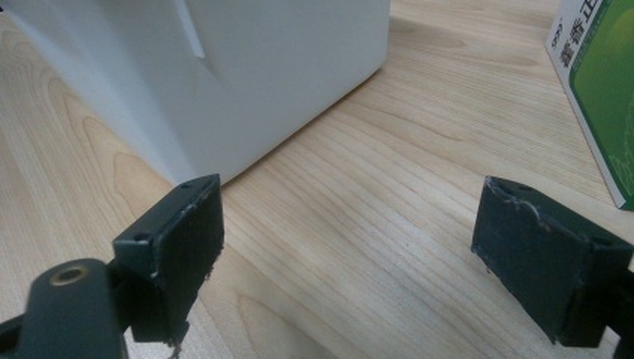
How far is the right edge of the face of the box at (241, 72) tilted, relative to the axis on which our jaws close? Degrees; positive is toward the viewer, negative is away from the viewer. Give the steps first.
Normal (right, down, forward): (0.73, 0.46, -0.51)
Line between the fingertips: (1.00, 0.01, 0.01)
Result: -47
